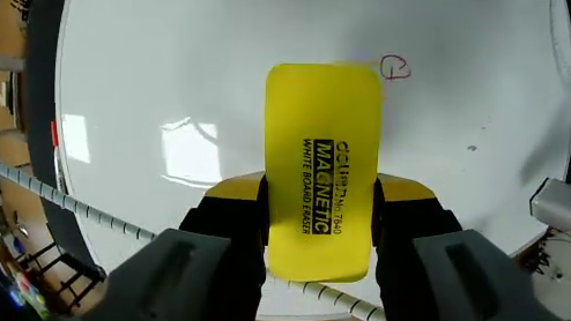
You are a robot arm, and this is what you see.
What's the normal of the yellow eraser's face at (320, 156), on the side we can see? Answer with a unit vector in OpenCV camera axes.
x=-0.16, y=0.18, z=-0.97
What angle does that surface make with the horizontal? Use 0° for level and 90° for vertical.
9°
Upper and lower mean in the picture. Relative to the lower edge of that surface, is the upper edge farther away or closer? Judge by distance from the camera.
closer
